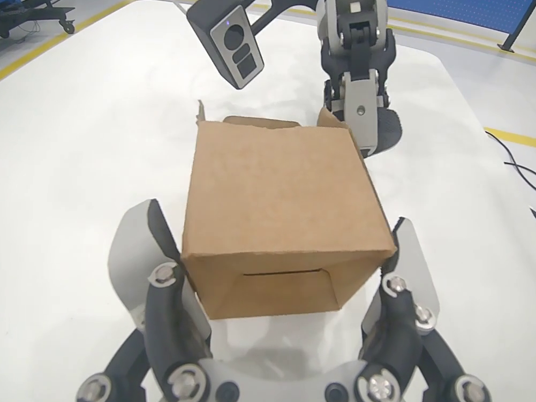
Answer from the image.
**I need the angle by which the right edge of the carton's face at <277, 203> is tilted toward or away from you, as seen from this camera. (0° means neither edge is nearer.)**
away by 2 deg

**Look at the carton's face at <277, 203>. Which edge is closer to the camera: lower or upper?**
lower

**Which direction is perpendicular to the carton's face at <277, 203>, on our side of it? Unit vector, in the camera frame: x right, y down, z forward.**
x=0.00, y=-0.65, z=-0.76

